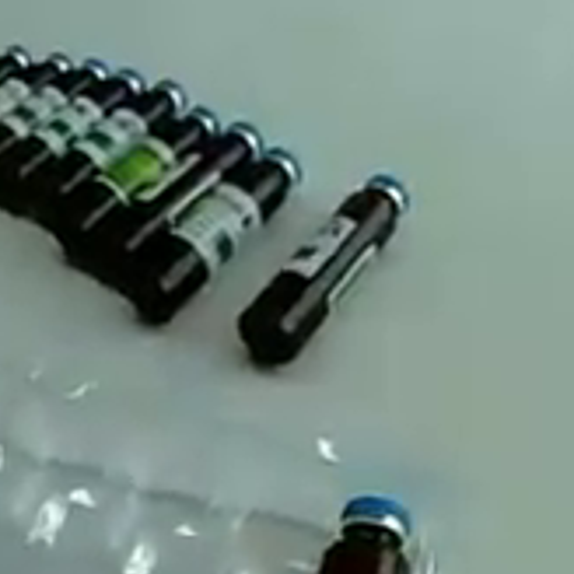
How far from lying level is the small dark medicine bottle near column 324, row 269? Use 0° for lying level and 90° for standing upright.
3 deg

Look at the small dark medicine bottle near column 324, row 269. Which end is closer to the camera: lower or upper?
Lower

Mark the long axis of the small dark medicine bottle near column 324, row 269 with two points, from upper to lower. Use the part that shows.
column 399, row 182 and column 250, row 356

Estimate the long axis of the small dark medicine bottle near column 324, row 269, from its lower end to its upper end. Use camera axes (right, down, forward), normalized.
x=0.57, y=-0.65, z=0.50

